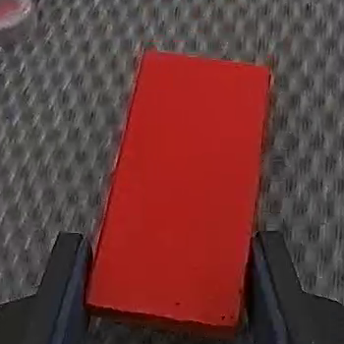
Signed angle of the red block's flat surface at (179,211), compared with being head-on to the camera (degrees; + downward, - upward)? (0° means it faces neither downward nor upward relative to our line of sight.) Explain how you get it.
Normal (right, down, forward): x=0.06, y=-0.47, z=-0.88
Result: -24
